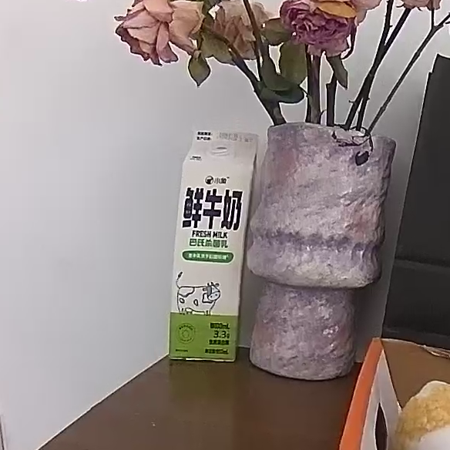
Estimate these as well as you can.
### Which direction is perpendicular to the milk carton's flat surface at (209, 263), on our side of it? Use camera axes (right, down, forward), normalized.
(-0.10, 0.05, -0.99)

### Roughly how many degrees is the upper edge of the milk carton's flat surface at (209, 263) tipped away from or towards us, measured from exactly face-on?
towards by 7 degrees

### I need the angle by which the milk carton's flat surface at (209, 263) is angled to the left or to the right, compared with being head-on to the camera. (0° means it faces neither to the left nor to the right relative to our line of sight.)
left by 7 degrees

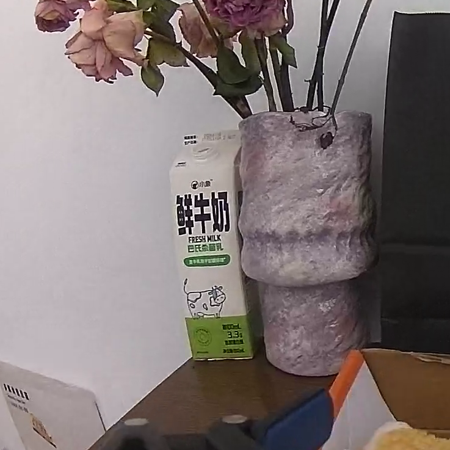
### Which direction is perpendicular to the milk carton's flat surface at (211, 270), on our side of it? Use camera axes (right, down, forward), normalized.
(-0.28, 0.14, -0.95)

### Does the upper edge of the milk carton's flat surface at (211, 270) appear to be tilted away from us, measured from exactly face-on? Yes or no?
no

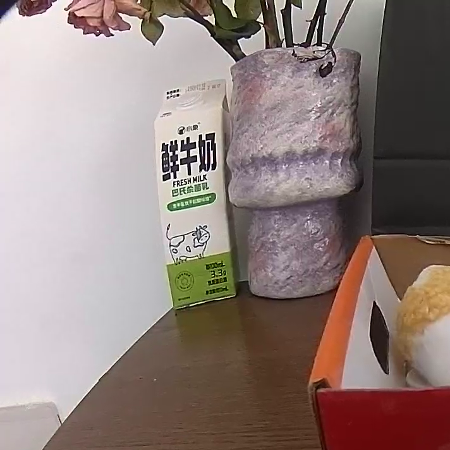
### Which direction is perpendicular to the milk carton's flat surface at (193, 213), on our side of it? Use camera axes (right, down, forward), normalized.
(-0.11, 0.13, -0.99)

